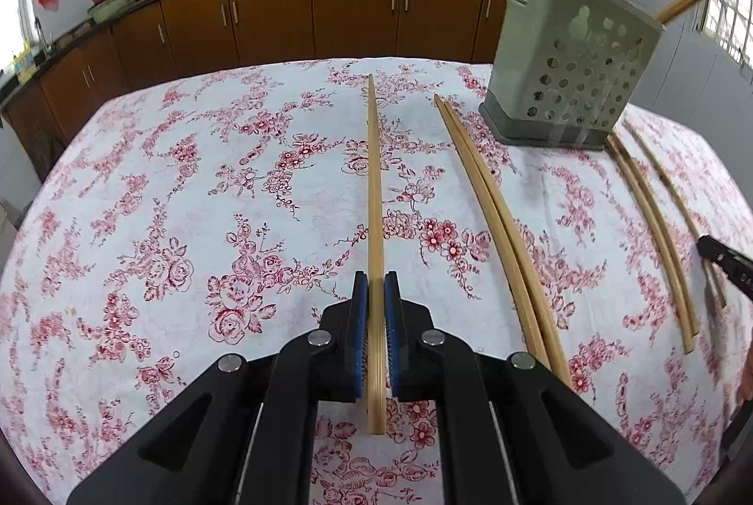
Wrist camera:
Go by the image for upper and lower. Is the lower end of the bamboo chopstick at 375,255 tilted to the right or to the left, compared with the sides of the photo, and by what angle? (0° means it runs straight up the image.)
right by 1 degree
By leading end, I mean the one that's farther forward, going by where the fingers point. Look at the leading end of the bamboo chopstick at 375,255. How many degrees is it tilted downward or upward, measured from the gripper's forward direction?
up by 35 degrees
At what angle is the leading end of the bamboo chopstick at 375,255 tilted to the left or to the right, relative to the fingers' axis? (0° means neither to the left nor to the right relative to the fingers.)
0 degrees
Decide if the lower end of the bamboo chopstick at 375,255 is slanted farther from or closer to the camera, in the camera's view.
closer
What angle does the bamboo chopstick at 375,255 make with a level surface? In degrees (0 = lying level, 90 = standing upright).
1 degree
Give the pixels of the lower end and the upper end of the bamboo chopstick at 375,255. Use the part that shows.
377,434 and 373,74
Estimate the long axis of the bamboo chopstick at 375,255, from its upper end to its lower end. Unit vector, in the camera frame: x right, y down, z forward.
[0.01, 0.86, -0.51]
